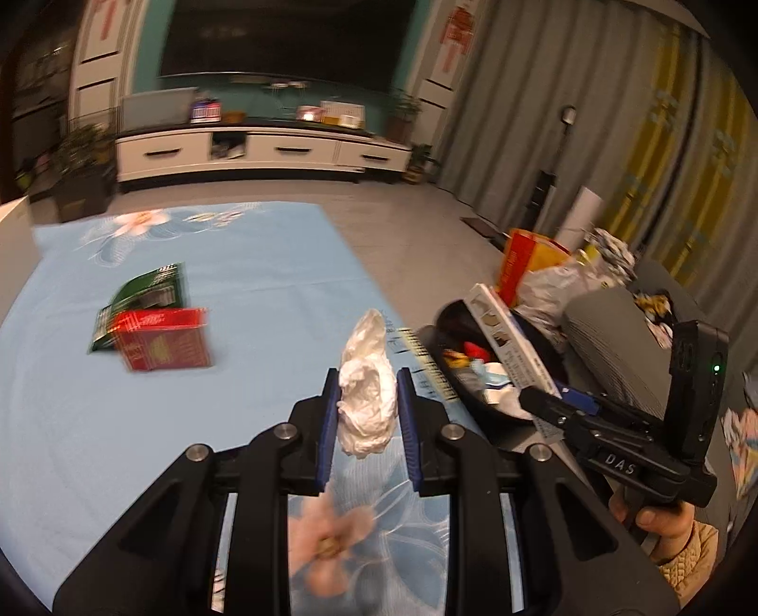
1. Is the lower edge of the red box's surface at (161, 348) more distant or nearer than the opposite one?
More distant
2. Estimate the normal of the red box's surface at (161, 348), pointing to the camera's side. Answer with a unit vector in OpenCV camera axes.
x=0.40, y=0.63, z=-0.66
